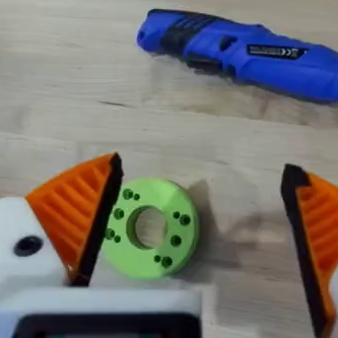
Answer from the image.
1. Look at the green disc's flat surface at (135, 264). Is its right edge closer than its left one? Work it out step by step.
Normal (right, down, forward): [-0.24, -0.16, -0.96]
Result: yes
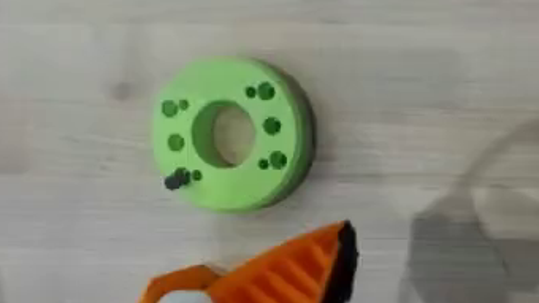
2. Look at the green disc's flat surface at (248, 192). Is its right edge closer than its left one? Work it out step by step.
Normal (right, down, forward): [-0.42, -0.02, -0.91]
Result: yes
